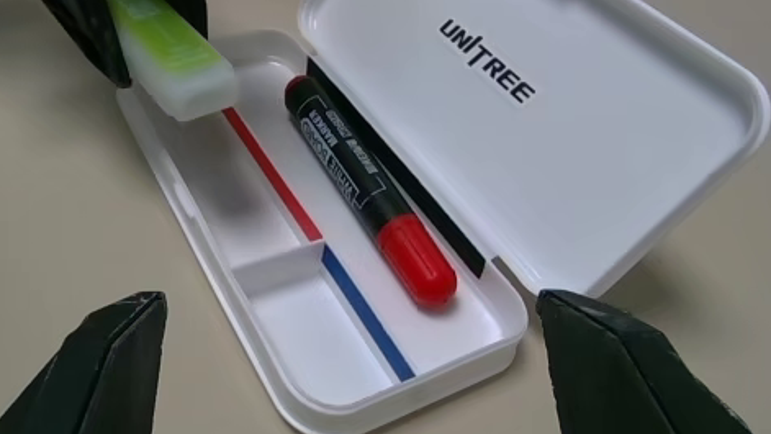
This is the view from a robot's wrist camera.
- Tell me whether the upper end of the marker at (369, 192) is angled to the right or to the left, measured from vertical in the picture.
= To the left.
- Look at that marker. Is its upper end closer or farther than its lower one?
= Farther.
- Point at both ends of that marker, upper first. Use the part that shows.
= (291, 80) and (445, 303)
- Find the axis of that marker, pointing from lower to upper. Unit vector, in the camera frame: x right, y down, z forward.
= [-0.47, -0.68, 0.57]
